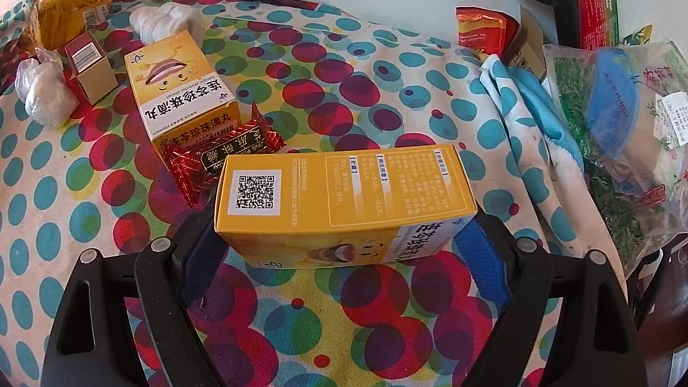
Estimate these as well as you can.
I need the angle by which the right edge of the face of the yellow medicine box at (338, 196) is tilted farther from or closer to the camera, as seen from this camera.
0 degrees

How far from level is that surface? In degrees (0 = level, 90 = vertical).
9 degrees

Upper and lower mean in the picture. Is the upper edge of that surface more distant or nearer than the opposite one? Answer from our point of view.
More distant

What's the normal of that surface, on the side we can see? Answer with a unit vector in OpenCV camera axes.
(0.02, -0.42, -0.91)

